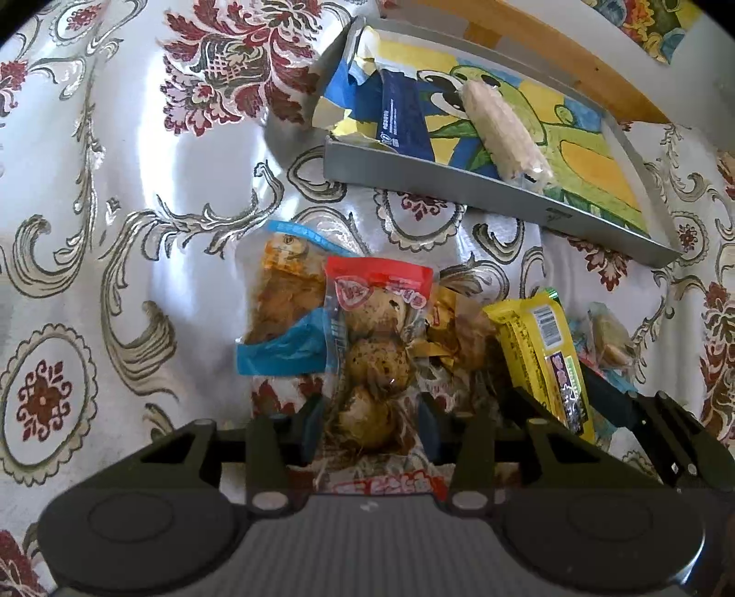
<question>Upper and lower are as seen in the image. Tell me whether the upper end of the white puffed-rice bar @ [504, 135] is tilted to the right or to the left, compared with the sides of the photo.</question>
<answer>To the left.</answer>
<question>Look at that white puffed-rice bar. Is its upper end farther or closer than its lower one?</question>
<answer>Farther.</answer>
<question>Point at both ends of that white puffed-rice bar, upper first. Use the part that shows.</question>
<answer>[465, 82] and [539, 192]</answer>
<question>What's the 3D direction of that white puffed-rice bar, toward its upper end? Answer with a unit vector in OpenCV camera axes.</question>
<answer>(-0.19, -0.90, 0.40)</answer>
